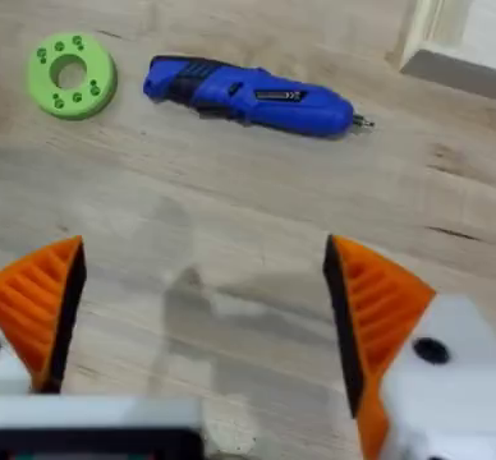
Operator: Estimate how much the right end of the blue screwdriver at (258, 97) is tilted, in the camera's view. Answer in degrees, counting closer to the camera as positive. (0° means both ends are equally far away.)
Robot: 3
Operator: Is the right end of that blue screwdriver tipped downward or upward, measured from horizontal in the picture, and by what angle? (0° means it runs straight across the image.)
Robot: 13 degrees downward
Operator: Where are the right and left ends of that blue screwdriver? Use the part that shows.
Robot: (374, 124) and (146, 71)
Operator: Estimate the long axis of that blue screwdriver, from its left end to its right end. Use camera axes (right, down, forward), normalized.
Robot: x=0.97, y=0.26, z=0.00
